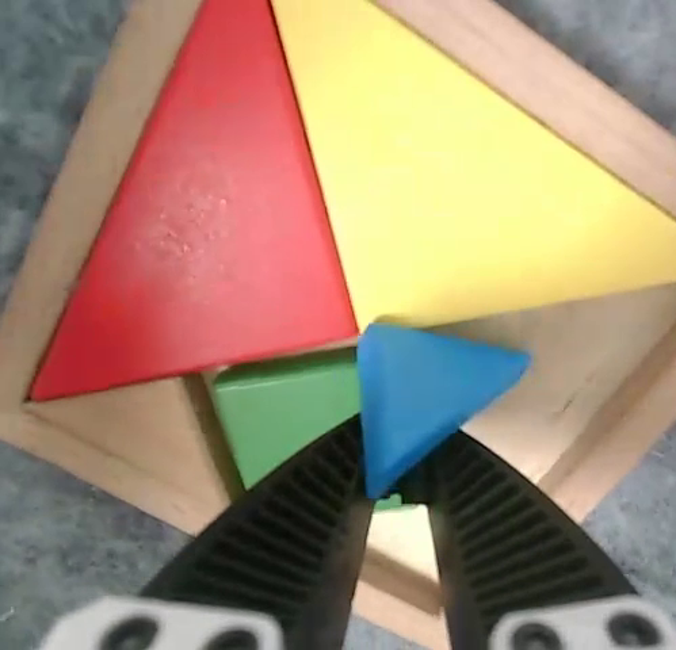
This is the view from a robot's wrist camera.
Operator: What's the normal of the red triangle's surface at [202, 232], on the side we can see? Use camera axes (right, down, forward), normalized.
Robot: (-0.17, 0.36, -0.92)
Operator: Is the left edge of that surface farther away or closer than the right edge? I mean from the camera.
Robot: farther away
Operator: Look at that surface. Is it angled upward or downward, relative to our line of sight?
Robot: downward
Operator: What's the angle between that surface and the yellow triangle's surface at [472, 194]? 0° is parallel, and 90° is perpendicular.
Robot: 4 deg
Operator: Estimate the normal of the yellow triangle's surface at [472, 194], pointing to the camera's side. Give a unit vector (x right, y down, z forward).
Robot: (-0.22, 0.39, -0.89)
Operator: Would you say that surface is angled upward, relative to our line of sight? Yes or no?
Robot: no
